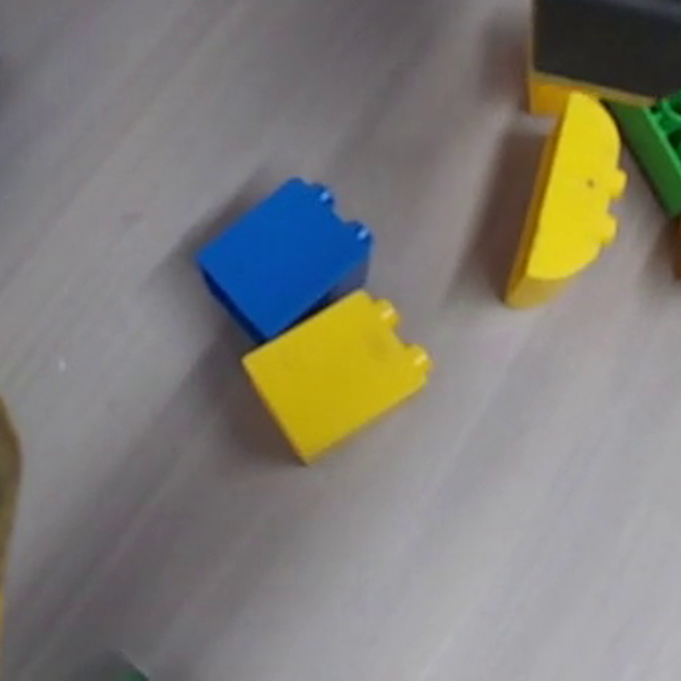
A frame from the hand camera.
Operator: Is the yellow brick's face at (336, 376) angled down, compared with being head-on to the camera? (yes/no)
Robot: No.
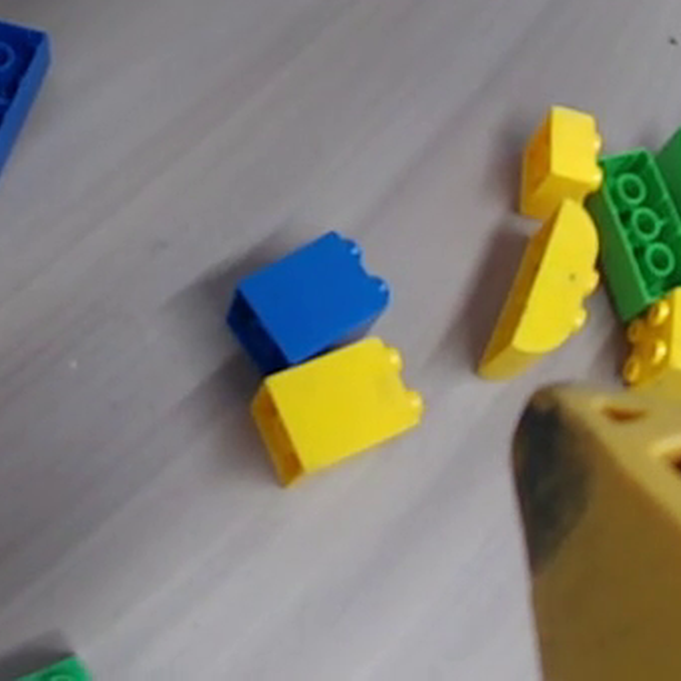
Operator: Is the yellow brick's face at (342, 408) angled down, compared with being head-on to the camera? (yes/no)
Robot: No.
